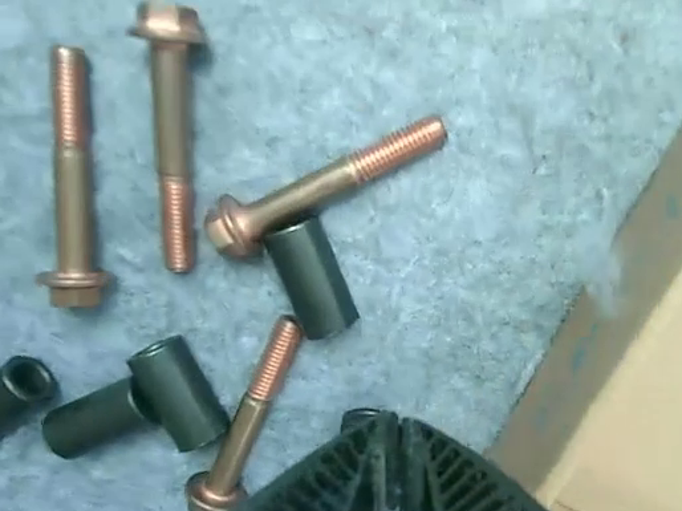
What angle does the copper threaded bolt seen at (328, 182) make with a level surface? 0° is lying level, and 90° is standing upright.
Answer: 6°
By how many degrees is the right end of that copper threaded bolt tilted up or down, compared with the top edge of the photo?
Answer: up by 26°
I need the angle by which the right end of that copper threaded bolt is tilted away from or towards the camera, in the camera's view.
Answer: towards by 5°
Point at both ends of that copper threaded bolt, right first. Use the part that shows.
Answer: (443, 125) and (210, 239)
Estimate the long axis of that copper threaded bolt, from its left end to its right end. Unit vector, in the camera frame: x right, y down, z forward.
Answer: (0.89, -0.44, -0.13)
